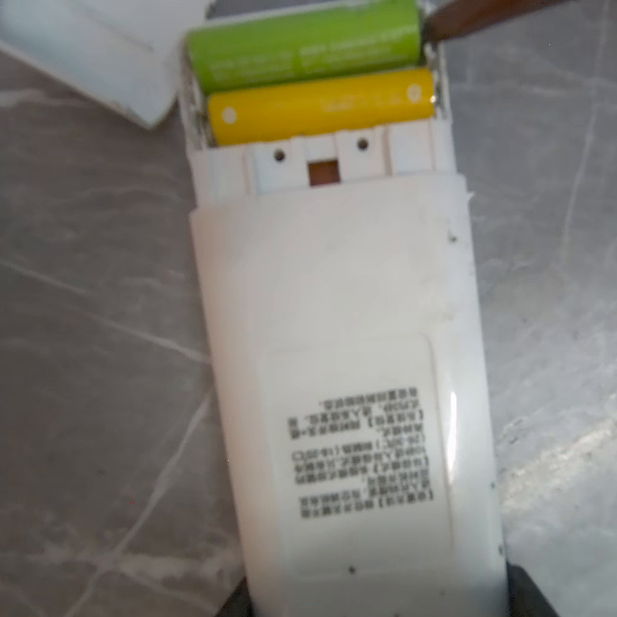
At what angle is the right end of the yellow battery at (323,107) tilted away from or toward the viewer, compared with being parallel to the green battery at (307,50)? Away from the viewer by 2°.
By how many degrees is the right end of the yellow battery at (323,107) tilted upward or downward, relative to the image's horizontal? Upward by 8°.
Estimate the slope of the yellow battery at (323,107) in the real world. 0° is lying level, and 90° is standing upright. 1°.
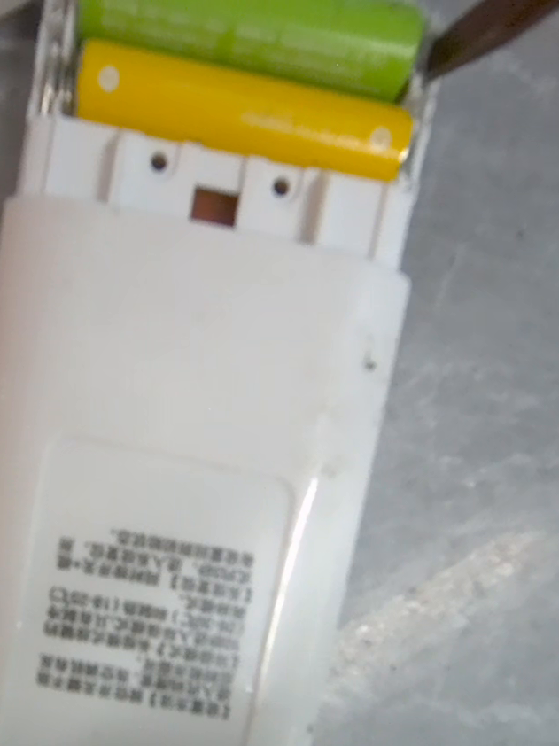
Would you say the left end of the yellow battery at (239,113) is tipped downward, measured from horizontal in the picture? No.
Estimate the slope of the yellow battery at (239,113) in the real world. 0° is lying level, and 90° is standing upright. 2°.
